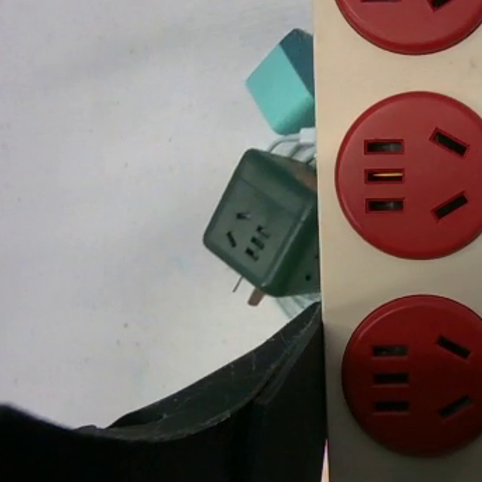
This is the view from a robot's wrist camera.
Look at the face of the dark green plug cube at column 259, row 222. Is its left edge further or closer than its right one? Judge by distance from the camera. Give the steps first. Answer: Normal (right, down, forward): (-0.63, -0.02, -0.78)
Result: Further.
